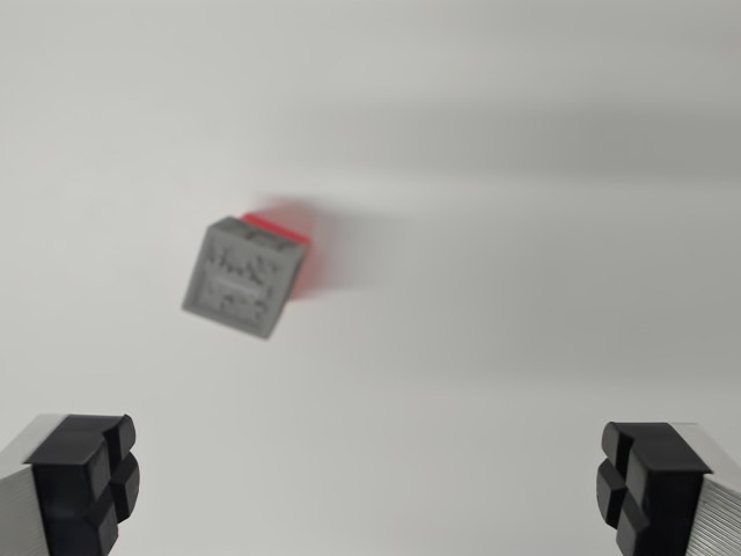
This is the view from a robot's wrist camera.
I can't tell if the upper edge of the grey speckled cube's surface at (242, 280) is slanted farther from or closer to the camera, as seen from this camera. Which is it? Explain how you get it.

Normal (right, down, forward): [0.00, 0.20, -0.98]
Result: closer to the camera

